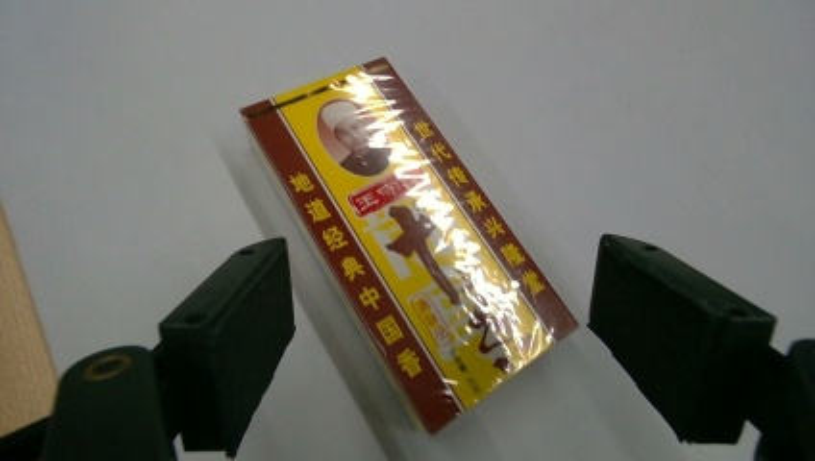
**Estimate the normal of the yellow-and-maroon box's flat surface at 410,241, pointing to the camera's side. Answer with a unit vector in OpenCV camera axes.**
(0.16, -0.37, -0.91)

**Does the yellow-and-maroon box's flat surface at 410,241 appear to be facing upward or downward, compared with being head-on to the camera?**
Up

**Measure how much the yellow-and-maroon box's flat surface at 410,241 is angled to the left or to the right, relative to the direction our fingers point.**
11 degrees right

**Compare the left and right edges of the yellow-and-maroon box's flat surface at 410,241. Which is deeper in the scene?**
Right

